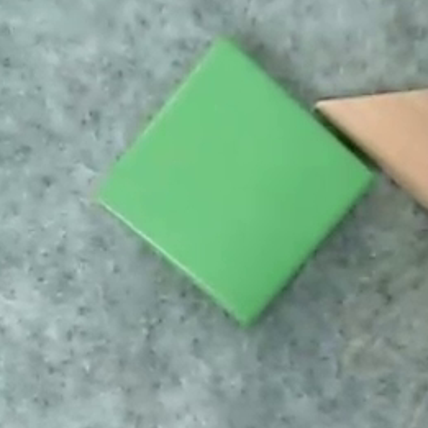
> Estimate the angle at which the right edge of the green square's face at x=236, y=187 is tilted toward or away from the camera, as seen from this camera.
0 degrees.
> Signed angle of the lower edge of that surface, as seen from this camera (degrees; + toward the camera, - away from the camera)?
5
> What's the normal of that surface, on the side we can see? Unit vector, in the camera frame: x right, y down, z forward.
[-0.03, -0.05, -1.00]
